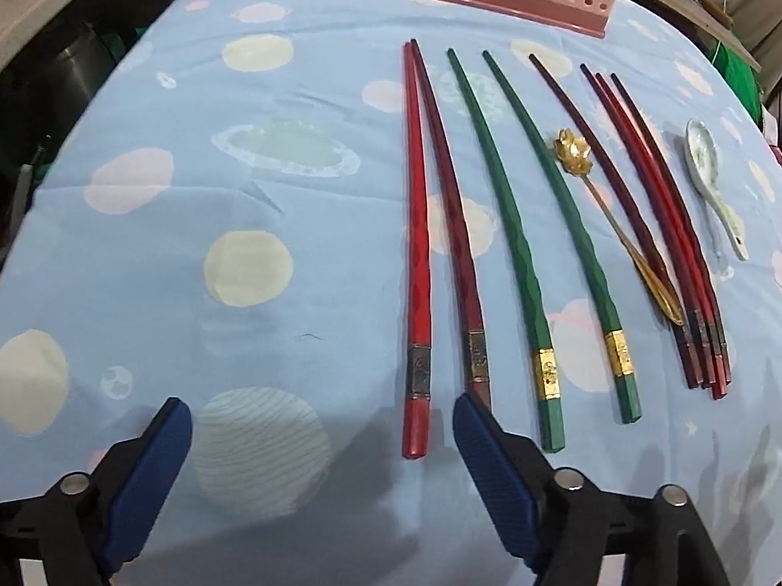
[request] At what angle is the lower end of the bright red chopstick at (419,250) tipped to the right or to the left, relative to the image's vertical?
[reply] right by 1 degree
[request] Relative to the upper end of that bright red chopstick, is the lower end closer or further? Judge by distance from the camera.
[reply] closer
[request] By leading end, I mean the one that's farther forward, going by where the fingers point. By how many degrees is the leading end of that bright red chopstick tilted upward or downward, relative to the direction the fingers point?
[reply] up by 49 degrees
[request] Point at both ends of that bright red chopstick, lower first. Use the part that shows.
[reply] (414,459) and (406,43)
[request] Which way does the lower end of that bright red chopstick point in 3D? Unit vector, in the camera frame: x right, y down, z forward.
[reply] x=-0.03, y=0.90, z=-0.43
